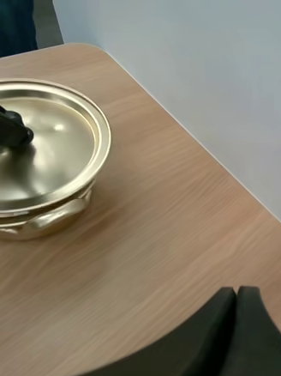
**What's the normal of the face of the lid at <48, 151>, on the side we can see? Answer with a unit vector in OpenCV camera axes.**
[-0.03, -0.58, -0.82]

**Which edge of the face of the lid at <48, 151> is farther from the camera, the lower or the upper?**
Upper

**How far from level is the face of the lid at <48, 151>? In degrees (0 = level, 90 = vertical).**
1 degree

